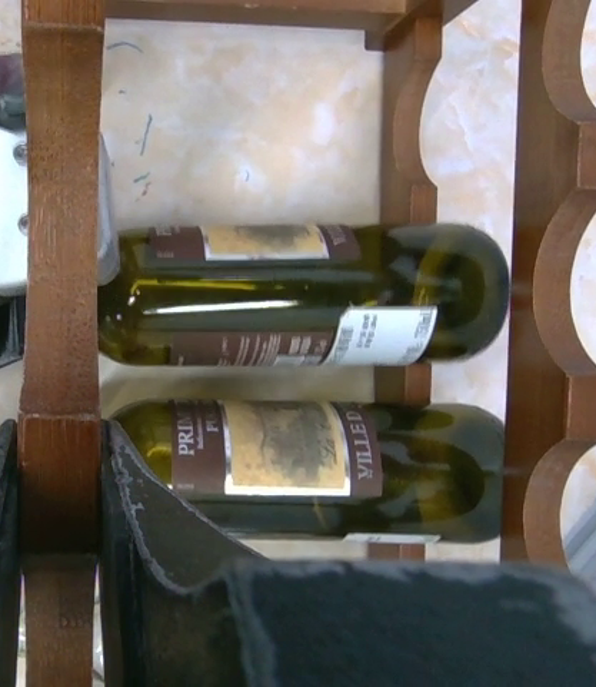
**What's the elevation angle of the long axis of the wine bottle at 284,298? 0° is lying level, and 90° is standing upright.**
7 degrees

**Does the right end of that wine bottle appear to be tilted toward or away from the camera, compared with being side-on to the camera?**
away

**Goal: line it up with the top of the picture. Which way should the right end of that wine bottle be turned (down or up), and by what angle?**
turn it down by 1 degree

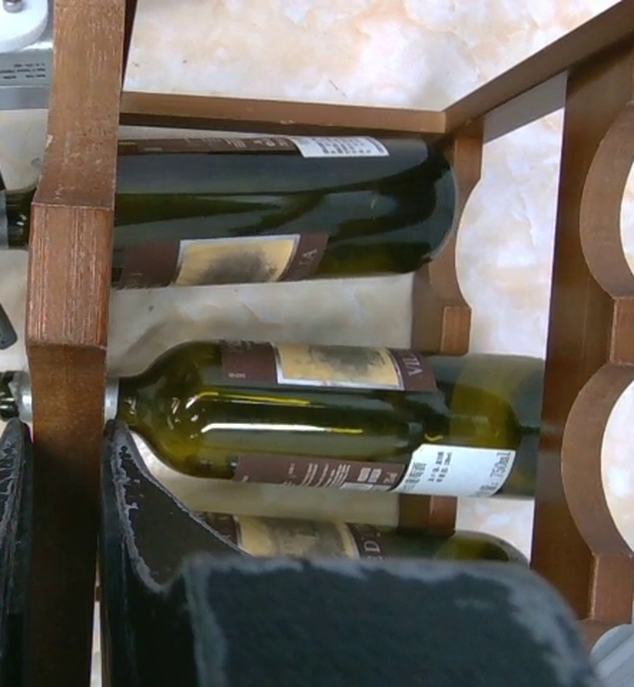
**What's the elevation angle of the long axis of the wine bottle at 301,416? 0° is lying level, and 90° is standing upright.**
11 degrees

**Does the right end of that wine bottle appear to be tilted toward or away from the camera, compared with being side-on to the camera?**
away

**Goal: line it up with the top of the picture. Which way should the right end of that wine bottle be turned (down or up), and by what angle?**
turn it up by 6 degrees

